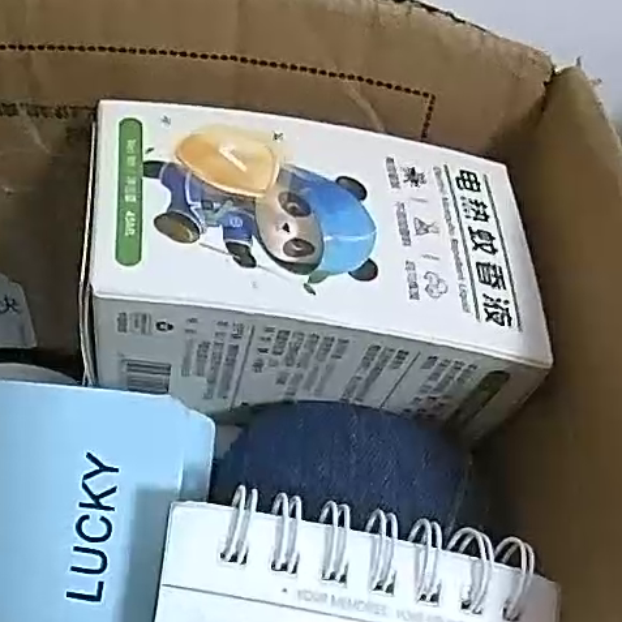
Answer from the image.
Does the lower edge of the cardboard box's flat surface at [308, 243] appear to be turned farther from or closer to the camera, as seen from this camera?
closer to the camera

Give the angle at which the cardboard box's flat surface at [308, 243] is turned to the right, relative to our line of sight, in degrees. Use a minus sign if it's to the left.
15

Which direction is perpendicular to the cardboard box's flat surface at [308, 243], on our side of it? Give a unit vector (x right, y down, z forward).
[0.22, -0.52, -0.83]

